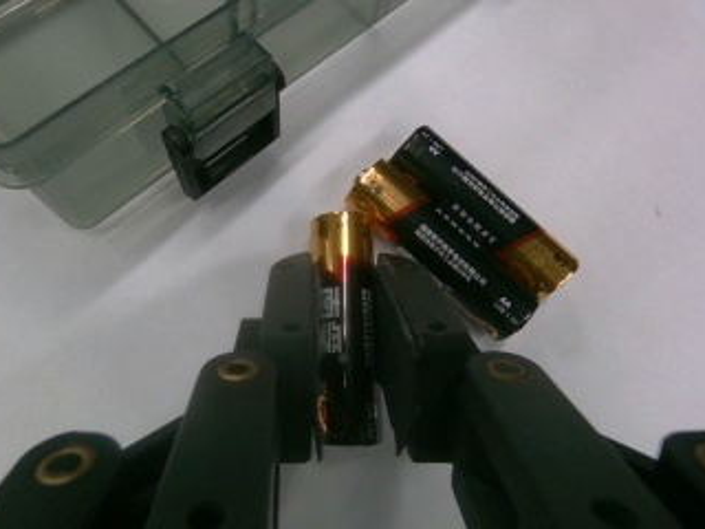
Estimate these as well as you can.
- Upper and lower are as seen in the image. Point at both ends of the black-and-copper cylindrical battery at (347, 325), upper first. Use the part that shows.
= (339, 212) and (354, 444)
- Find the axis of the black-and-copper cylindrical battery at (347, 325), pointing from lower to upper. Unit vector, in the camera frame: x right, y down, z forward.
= (-0.07, -0.98, 0.20)
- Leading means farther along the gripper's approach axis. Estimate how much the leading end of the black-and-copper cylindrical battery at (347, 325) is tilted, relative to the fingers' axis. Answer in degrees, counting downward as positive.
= -61
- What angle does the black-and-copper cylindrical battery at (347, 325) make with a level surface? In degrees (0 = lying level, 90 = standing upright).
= 2°
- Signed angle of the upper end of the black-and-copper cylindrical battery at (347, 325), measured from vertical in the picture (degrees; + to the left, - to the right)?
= 4
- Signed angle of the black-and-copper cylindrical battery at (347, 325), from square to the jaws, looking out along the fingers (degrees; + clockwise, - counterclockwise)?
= -3
